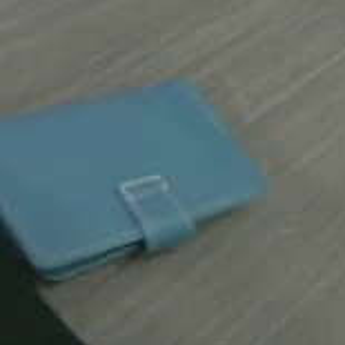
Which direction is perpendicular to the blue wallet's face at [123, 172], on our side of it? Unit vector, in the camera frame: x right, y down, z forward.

[0.28, -0.53, -0.80]

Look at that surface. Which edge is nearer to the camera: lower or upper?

The lower edge

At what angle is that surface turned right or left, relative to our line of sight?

Right by 17°

